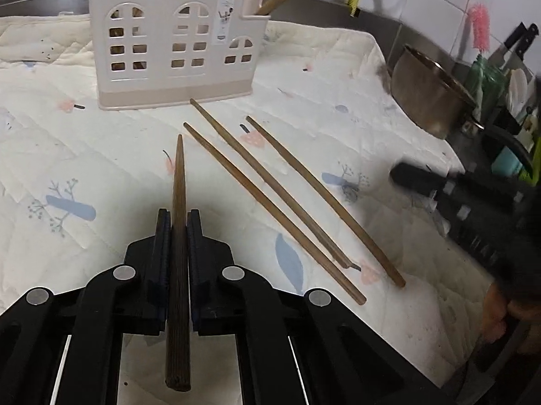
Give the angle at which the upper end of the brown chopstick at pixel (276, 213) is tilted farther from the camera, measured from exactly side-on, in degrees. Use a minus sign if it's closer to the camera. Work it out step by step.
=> Ends: upper (184, 123); lower (364, 303)
Axis, lower to upper (right, down, forward): [-0.70, -0.68, 0.23]
Result: 13
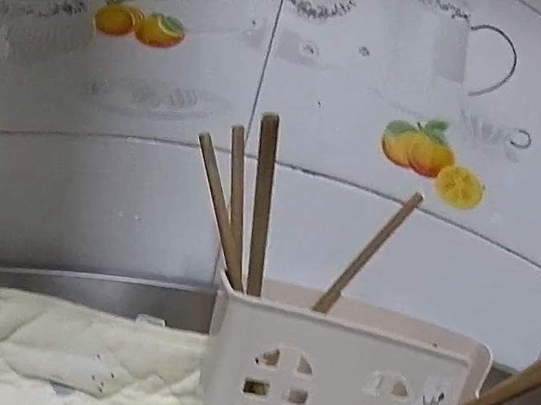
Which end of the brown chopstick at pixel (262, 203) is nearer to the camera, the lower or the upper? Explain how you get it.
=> Ends: lower (253, 295); upper (270, 113)
Axis, upper to lower (right, down, forward): [-0.10, 0.88, 0.46]
Result: the upper end
